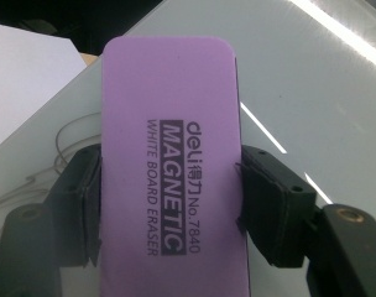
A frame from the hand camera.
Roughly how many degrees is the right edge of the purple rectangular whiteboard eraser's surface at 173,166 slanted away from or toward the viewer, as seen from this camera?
Away by 4 degrees

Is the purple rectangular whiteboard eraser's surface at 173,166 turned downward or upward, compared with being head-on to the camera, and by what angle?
Up by 2 degrees

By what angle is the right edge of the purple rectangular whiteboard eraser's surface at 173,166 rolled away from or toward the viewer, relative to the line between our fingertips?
Toward by 2 degrees

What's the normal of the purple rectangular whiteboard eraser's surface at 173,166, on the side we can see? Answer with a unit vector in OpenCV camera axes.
x=0.12, y=-0.11, z=-0.99

